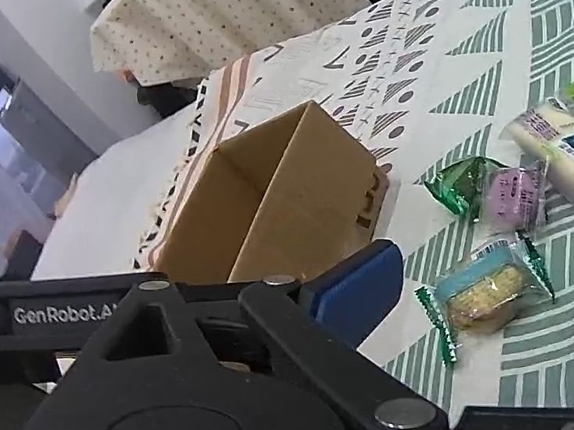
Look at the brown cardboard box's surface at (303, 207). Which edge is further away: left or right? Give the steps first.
Normal (right, down, forward): x=0.56, y=-0.24, z=-0.80
Result: Right

